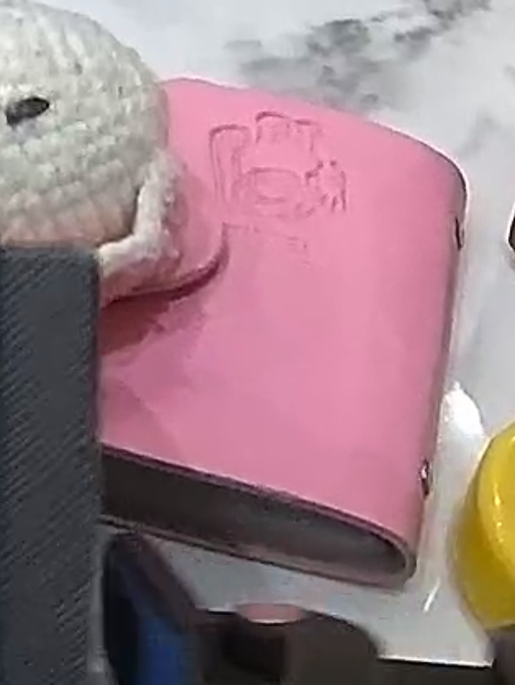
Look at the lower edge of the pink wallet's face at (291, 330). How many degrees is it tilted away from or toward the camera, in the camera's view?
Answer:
42° toward the camera
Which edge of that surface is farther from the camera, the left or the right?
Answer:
the right edge
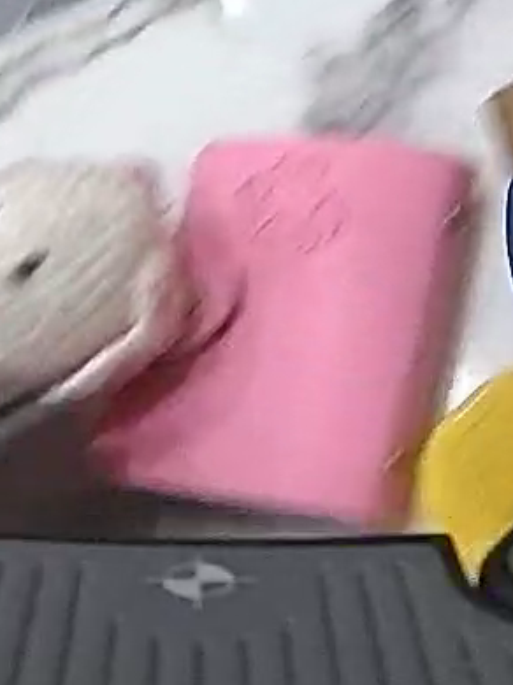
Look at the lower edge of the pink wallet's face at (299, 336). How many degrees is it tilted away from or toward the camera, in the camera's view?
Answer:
31° toward the camera
